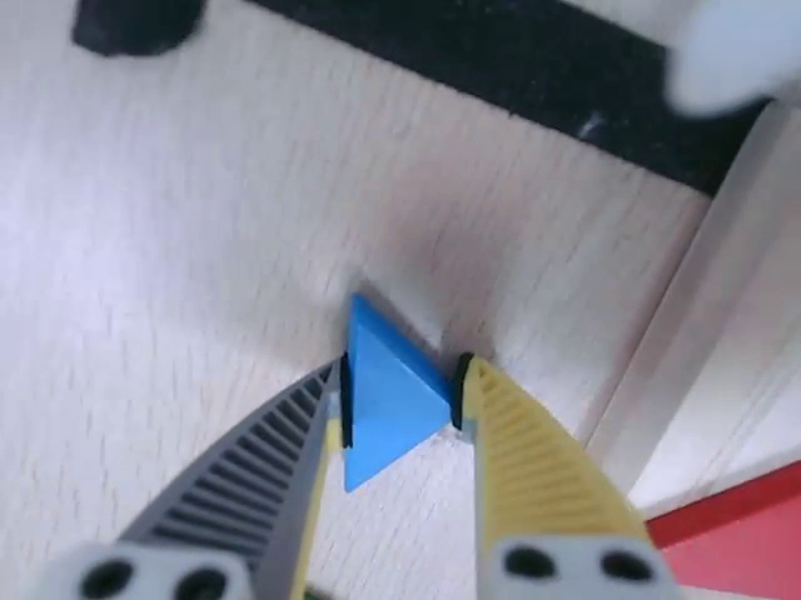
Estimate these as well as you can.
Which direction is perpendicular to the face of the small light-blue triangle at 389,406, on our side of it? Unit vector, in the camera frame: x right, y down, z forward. (0.04, 0.42, -0.91)
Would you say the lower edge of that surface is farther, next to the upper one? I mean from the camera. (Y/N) Y
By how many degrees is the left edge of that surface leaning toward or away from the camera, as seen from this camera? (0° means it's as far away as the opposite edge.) 2 degrees toward
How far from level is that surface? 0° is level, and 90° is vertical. 4 degrees
